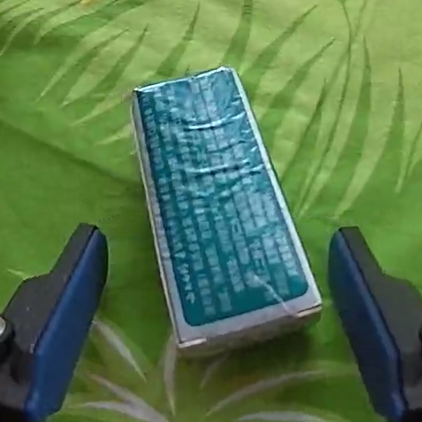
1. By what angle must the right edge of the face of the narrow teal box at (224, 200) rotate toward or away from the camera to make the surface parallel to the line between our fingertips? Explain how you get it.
Normal (right, down, forward): (-0.11, -0.39, -0.91)
Line between the fingertips: (1.00, 0.00, -0.01)
Result: Turn it 5 degrees away from the camera.
